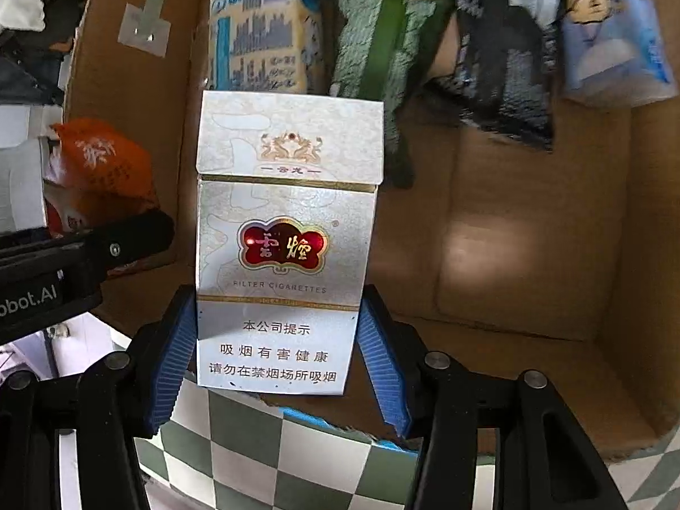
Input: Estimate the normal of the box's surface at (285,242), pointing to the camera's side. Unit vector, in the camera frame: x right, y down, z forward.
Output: (0.17, 0.28, -0.95)
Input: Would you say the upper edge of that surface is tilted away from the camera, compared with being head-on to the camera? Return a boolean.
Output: false
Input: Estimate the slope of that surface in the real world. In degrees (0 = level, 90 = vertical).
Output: 28 degrees
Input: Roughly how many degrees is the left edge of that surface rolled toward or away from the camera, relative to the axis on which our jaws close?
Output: away by 1 degree
